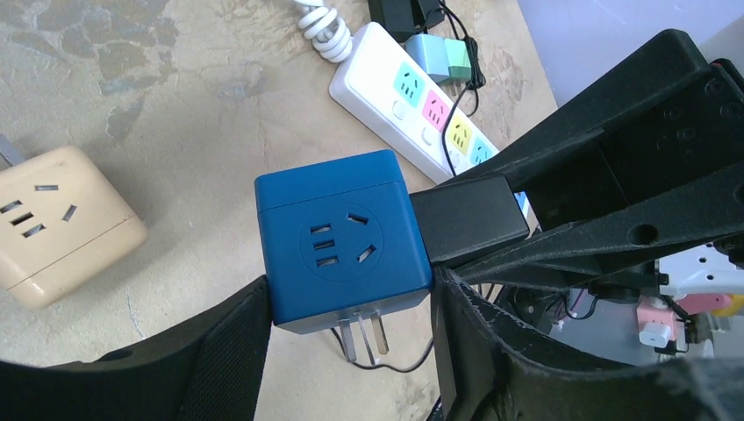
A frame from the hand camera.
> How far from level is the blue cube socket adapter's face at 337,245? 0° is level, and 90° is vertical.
37 degrees
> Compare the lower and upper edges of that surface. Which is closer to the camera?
The lower edge
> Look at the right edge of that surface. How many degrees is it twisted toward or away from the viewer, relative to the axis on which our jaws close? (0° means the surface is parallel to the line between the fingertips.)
4 degrees away from the viewer
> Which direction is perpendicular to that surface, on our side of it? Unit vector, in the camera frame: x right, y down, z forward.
x=0.07, y=-0.35, z=-0.93
